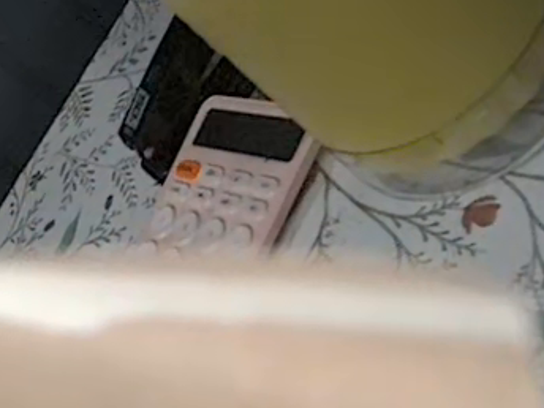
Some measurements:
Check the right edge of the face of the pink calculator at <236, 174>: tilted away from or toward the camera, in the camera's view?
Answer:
Toward.
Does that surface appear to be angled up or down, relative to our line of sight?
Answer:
Up.
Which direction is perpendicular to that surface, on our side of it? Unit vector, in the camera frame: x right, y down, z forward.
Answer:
(-0.60, -0.45, -0.66)
